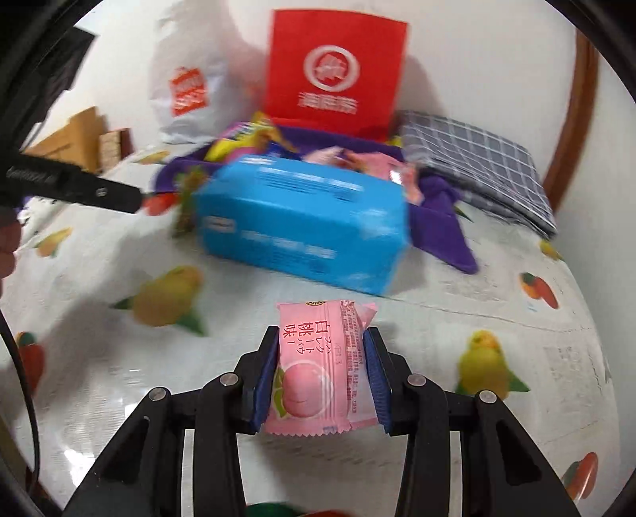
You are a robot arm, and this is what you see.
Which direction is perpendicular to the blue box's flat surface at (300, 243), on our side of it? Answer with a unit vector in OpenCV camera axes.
x=-0.23, y=0.58, z=-0.78
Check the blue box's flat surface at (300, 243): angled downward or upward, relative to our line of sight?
Down
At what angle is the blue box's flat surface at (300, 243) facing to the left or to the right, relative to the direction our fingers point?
13° left
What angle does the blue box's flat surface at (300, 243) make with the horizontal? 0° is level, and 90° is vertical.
85°
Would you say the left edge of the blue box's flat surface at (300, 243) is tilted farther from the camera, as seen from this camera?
Yes
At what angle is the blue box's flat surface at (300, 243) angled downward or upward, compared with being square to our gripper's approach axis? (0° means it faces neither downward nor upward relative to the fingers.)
25° down
